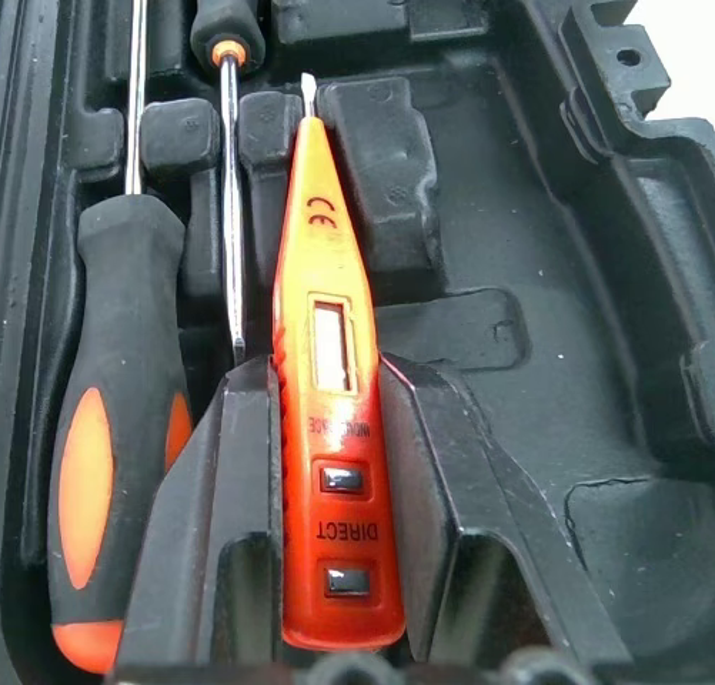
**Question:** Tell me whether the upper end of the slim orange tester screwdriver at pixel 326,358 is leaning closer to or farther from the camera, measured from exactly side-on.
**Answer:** farther

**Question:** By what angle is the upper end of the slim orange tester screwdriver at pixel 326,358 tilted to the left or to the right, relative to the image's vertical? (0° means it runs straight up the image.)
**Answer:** 4 degrees left

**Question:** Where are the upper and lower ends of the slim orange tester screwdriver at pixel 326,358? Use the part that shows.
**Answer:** 307,74 and 346,649

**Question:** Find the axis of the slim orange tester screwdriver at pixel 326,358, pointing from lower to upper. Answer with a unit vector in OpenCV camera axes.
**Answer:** x=-0.08, y=-0.87, z=0.49

